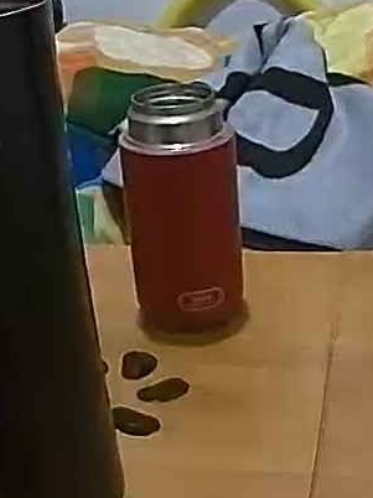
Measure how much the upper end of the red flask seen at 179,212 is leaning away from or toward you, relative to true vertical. away from me by 4°
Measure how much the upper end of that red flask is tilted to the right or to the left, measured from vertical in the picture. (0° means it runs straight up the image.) to the left by 5°
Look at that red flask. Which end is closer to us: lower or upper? the upper end
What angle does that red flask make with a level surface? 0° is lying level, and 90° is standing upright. 86°
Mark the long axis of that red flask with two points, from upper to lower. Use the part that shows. 169,83 and 189,341
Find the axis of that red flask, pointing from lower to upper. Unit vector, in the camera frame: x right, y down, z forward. [-0.07, -0.92, -0.40]
